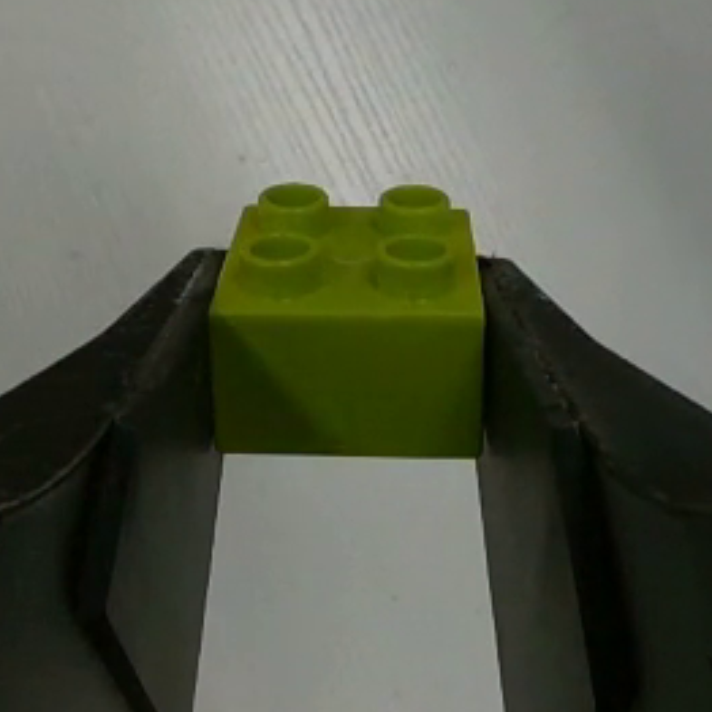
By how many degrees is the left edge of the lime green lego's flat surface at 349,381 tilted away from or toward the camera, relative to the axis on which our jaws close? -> Away by 1 deg.
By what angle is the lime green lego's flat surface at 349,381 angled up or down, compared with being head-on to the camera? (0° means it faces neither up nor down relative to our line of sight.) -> Down by 32 deg.
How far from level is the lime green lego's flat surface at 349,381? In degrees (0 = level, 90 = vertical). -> 41 deg.
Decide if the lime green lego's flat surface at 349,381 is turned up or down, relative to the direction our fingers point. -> Up.
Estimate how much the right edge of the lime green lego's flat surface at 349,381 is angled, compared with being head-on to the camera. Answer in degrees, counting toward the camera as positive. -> 2
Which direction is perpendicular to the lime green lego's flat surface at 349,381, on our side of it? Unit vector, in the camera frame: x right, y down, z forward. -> x=-0.03, y=0.52, z=-0.86
